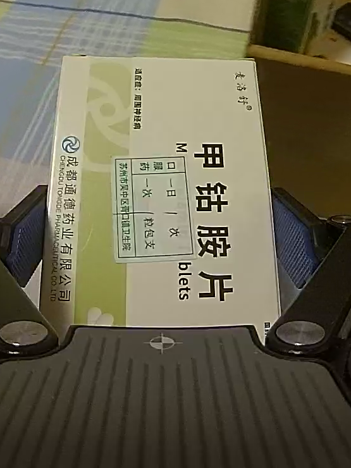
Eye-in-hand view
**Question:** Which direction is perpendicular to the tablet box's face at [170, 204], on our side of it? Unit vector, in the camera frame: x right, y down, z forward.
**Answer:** x=0.07, y=-0.25, z=-0.97

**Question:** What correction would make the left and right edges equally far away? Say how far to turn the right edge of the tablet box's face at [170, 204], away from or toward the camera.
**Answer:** Turn it 4 degrees toward the camera.

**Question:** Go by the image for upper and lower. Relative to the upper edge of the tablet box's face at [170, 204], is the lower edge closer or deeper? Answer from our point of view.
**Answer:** Closer.

